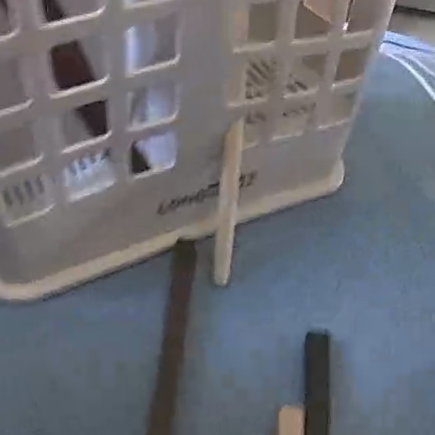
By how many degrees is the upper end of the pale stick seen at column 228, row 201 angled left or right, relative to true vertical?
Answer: 4 degrees left.
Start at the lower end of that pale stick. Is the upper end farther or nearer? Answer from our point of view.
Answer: Nearer.
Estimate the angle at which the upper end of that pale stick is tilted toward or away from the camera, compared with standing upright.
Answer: 33 degrees away from the camera.
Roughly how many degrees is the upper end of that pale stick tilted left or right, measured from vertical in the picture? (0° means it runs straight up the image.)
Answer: 5 degrees right.
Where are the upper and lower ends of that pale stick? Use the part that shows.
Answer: column 235, row 117 and column 219, row 285
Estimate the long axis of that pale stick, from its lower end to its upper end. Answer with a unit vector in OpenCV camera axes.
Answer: [0.09, -0.97, -0.22]
